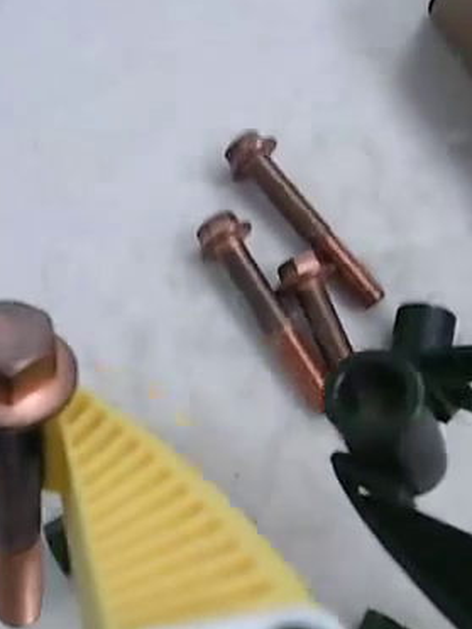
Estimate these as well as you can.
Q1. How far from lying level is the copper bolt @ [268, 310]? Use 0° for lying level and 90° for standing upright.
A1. 3 deg

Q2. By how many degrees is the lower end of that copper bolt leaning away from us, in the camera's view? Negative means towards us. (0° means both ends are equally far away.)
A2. -20

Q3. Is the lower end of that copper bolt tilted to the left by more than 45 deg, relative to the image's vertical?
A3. no

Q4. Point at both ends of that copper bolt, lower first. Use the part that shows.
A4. [328, 408] and [211, 217]

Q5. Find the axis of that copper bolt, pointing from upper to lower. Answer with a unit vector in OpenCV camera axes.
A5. x=0.46, y=0.82, z=-0.35

